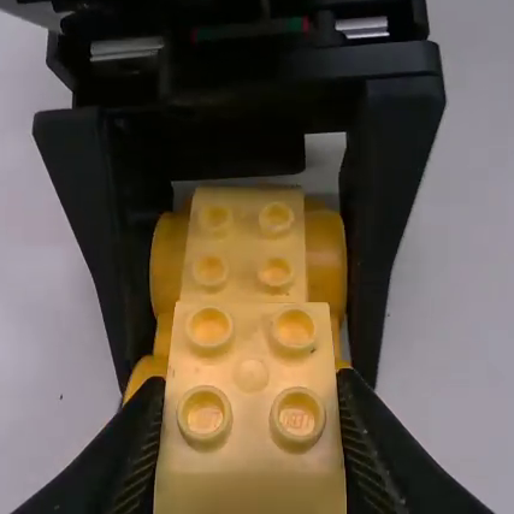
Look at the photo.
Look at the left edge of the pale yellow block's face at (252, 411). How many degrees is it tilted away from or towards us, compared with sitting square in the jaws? away by 2°
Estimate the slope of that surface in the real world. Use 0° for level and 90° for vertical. 2°
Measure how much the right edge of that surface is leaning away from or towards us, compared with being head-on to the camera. towards by 3°
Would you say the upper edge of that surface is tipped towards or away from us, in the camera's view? away
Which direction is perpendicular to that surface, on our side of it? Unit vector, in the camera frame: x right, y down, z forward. (-0.04, -0.54, -0.84)
